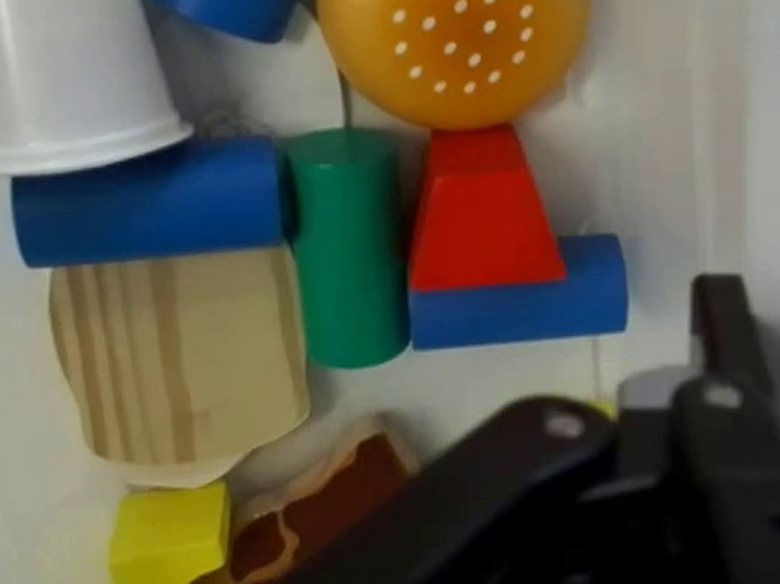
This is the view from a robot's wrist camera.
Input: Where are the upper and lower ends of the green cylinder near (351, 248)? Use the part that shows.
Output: (344, 129) and (358, 367)
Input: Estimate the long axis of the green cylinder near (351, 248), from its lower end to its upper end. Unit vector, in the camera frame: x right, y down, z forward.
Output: (-0.04, -0.89, -0.46)
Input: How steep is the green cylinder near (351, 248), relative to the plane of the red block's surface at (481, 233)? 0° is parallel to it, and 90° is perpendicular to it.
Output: 2°
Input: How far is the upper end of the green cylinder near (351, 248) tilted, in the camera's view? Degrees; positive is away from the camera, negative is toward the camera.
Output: -25
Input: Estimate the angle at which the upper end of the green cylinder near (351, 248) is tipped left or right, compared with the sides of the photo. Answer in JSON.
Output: {"direction": "left", "degrees": 3}
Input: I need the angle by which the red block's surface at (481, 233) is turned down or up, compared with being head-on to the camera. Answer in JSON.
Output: {"direction": "down", "degrees": 22}
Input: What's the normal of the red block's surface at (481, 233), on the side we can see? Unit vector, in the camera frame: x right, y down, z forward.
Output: (0.01, 0.43, -0.90)
